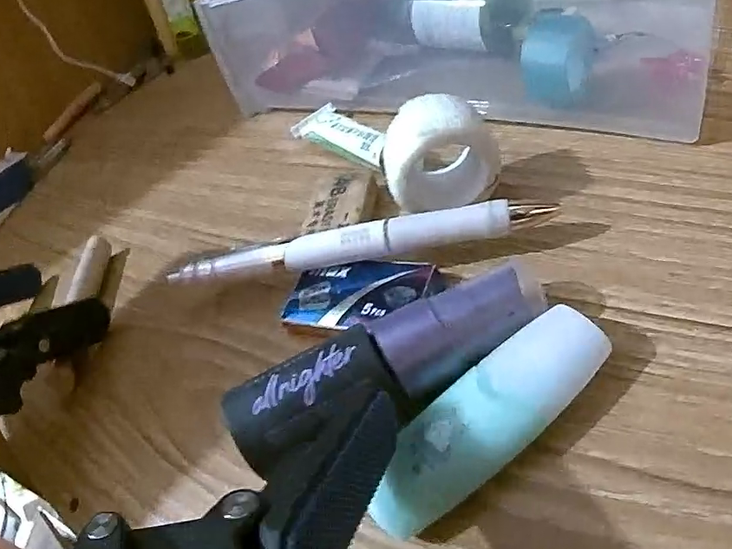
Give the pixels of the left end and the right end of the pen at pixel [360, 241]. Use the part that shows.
[166, 278] and [559, 209]
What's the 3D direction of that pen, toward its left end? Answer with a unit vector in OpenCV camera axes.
x=-0.93, y=0.15, z=0.33
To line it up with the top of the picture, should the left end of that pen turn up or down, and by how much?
turn it 10 degrees up
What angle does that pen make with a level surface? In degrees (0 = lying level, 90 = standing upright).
1 degree
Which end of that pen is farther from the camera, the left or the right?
left
